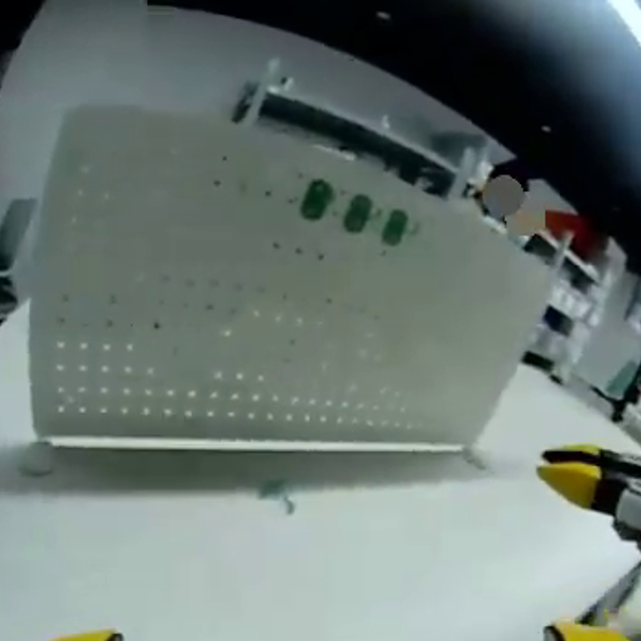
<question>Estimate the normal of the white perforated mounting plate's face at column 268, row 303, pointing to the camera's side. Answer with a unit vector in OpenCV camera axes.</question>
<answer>[0.38, 0.33, -0.86]</answer>
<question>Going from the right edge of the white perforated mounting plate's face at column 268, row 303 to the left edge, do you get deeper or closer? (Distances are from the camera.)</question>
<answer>Closer</answer>
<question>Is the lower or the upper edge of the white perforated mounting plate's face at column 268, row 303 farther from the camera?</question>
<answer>The lower edge</answer>
